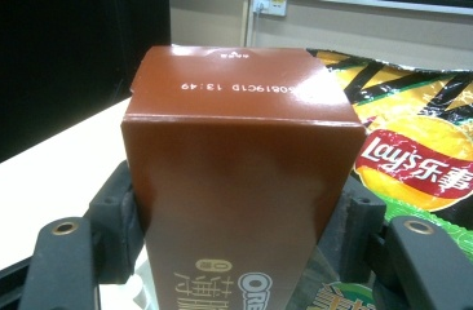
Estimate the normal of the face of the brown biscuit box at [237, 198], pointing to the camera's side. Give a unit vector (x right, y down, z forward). [0.09, 0.59, -0.80]
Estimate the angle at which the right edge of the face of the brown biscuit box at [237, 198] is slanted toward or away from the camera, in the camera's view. 7° away
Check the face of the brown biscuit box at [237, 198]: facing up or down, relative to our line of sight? Down
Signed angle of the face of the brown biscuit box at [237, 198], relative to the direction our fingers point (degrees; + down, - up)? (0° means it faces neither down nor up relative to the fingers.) 18
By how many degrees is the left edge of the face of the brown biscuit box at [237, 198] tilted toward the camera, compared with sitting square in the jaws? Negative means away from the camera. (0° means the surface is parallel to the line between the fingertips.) -1
